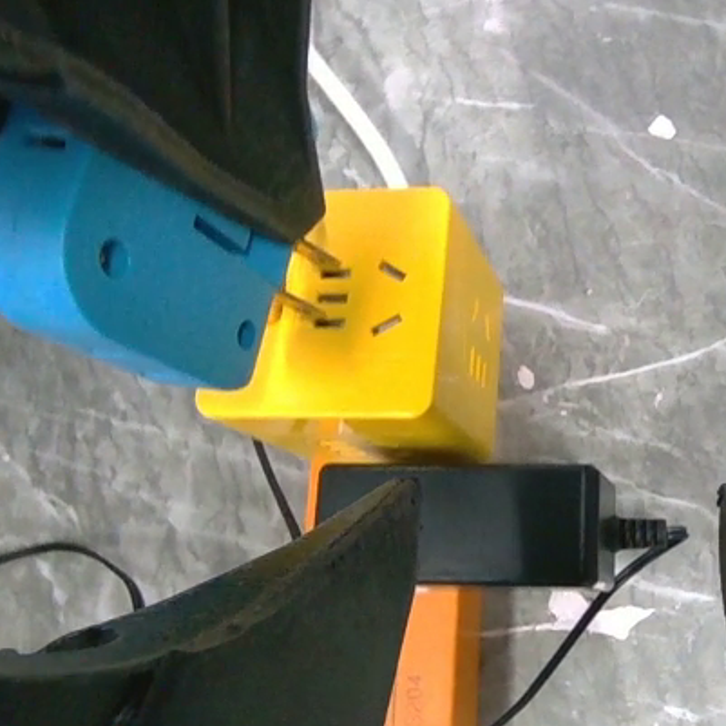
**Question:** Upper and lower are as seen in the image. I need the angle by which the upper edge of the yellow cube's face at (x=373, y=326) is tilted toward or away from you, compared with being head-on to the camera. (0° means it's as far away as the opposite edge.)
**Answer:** 20° away from me

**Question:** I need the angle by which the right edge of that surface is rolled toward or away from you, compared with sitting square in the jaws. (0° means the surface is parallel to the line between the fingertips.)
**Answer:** 6° toward me

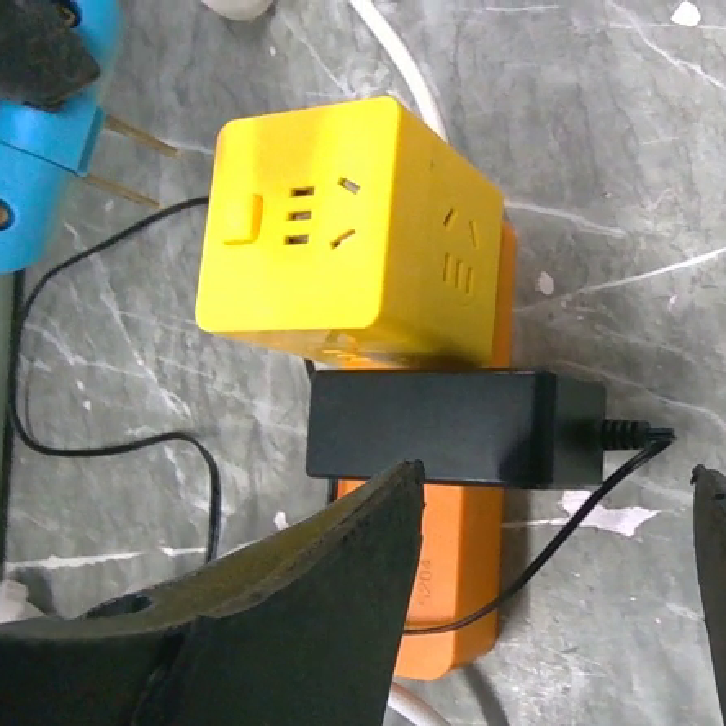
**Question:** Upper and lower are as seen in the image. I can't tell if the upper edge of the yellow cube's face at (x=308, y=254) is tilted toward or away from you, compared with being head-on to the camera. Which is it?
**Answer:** away from me

